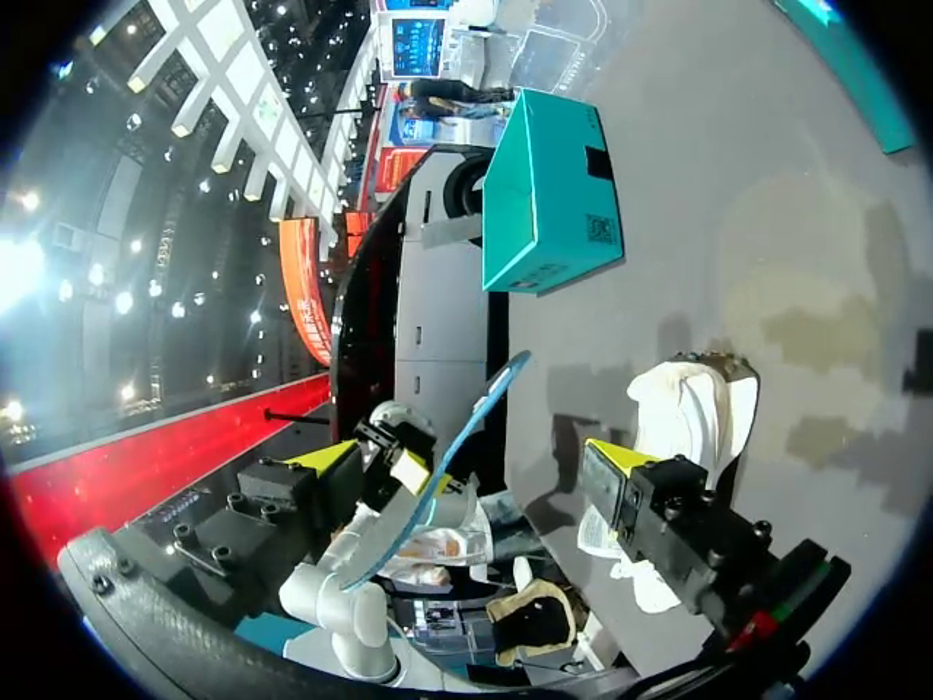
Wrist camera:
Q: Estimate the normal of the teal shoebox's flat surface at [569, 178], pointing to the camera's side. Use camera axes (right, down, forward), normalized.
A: x=0.15, y=0.01, z=-0.99
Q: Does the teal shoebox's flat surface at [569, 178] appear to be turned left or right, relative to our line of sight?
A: right
